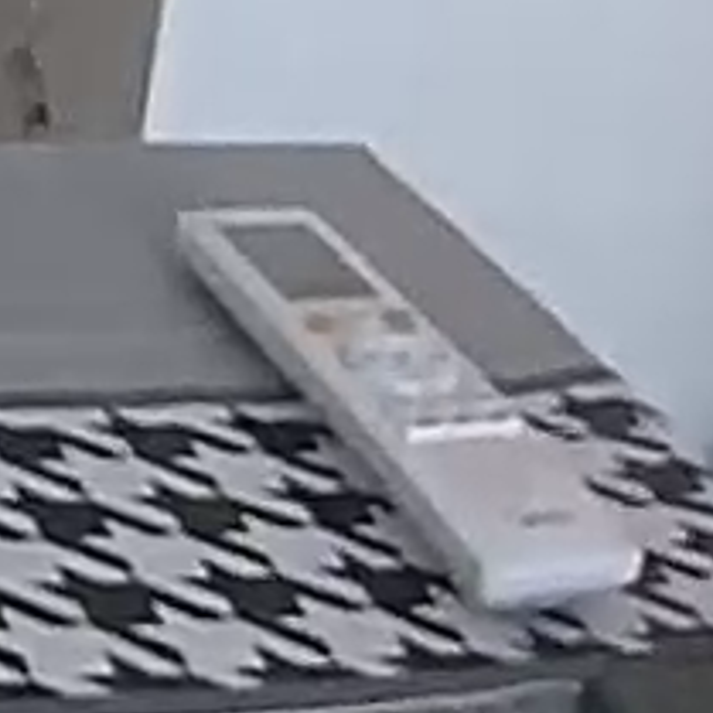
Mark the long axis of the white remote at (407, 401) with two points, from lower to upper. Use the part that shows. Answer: (604, 615) and (199, 193)
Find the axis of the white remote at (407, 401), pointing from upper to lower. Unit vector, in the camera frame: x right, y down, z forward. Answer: (0.50, 0.46, -0.73)
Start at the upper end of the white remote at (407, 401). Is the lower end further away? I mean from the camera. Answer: No.
